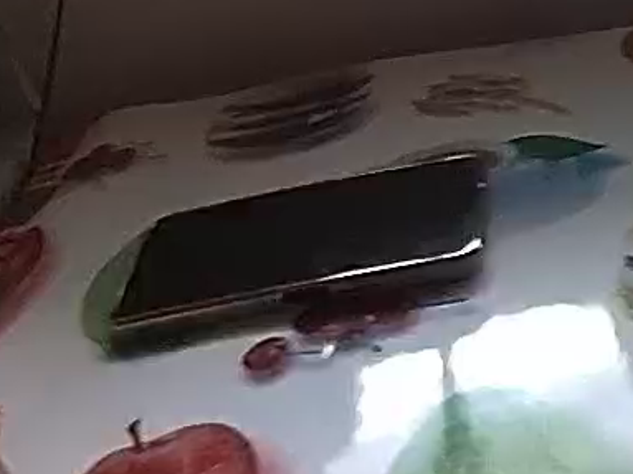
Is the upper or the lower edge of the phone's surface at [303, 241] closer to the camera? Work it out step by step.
Normal (right, down, forward): (-0.30, -0.80, -0.53)
Result: the lower edge
